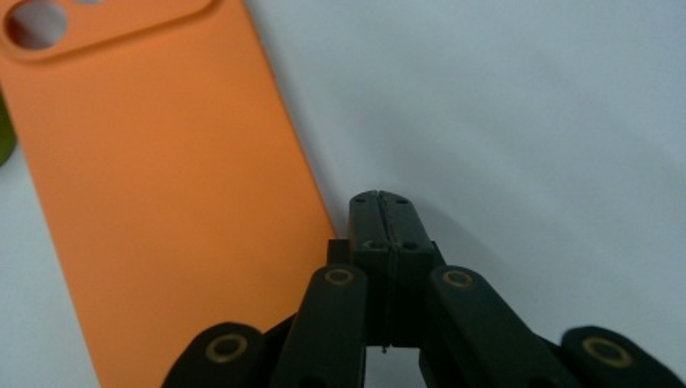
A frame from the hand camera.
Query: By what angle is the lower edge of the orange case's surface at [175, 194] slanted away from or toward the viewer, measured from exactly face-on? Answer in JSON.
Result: {"direction": "toward", "degrees": 7}
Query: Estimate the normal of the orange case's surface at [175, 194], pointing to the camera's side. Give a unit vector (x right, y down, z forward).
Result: [0.10, -0.11, -0.99]
